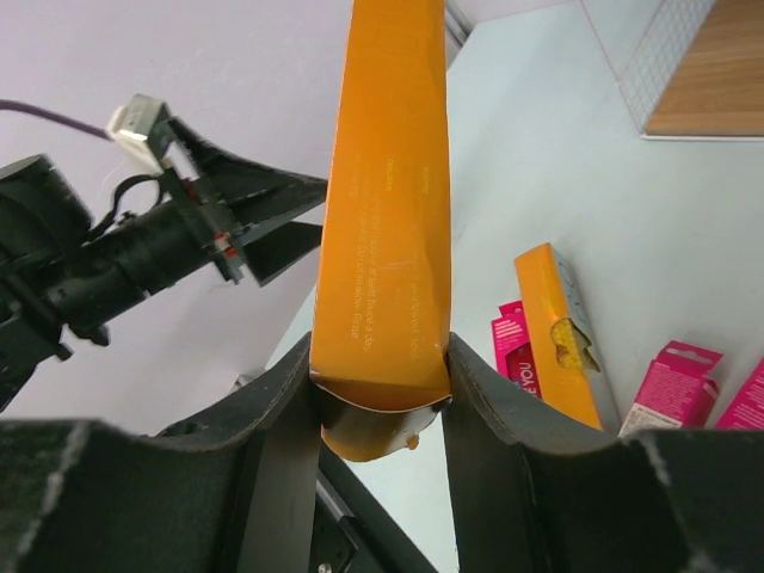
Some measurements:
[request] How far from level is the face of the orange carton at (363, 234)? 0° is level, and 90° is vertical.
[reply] 48°
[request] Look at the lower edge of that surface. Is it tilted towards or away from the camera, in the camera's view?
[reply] towards the camera
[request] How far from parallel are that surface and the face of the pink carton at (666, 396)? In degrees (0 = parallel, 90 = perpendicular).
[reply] 47°
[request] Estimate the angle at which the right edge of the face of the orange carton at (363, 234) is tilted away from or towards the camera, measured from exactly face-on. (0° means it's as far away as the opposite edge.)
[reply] 4° away from the camera
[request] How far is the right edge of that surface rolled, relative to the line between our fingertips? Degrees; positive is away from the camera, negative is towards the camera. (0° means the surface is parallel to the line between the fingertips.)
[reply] 7
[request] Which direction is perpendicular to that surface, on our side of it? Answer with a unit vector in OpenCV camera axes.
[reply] x=0.09, y=-0.42, z=-0.90
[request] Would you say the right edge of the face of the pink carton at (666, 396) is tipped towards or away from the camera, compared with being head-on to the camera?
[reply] towards the camera
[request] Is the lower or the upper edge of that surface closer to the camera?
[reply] the lower edge
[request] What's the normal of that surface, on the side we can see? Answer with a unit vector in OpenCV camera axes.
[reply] x=-0.65, y=-0.45, z=-0.61
